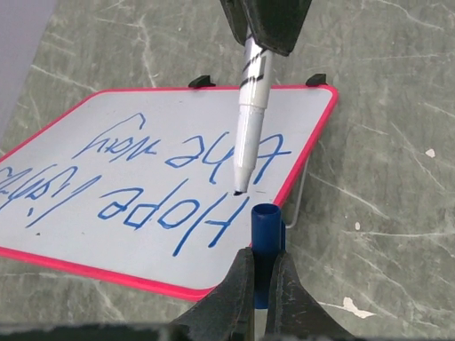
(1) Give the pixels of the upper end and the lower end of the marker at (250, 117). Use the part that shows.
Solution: (261, 31) and (240, 195)
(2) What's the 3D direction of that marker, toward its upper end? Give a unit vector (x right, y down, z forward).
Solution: (0.12, -0.98, -0.15)
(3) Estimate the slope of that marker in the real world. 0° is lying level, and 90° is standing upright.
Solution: 25°
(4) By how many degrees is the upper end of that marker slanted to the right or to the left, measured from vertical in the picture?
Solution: 7° to the right
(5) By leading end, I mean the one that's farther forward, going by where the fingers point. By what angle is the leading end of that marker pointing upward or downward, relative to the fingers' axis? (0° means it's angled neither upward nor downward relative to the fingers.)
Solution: 53° upward
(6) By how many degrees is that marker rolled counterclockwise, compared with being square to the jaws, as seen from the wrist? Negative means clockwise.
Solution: -10
